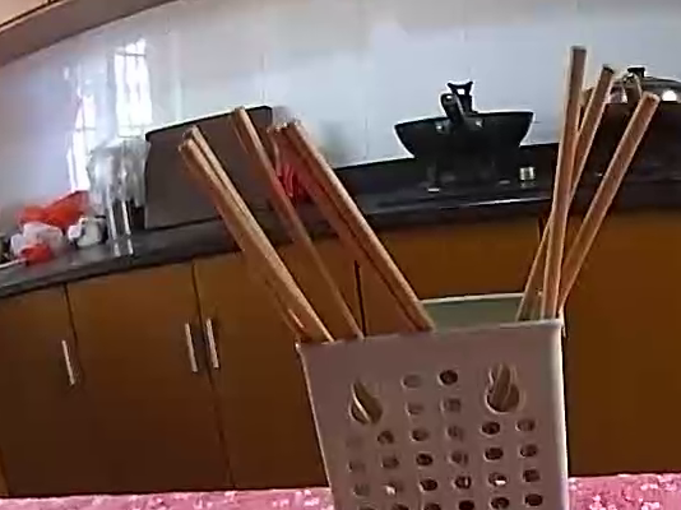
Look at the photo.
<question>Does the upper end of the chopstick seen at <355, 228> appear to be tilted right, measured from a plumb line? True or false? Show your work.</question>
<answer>Ends: upper <285, 125>; lower <427, 332>
Axis, lower to upper (right, down, forward): (-0.55, -0.75, -0.37)
Up: (-0.13, -0.99, -0.11)
Result: False.</answer>
